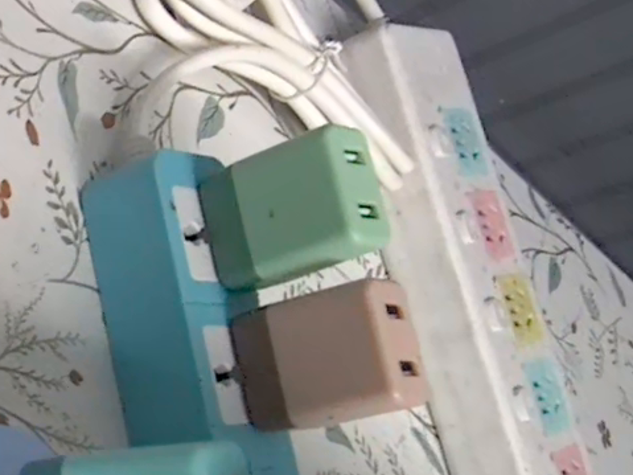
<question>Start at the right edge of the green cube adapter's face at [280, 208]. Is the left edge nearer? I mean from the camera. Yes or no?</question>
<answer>no</answer>
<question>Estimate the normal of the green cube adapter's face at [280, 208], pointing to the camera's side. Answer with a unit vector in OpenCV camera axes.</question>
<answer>x=-0.44, y=-0.05, z=-0.90</answer>
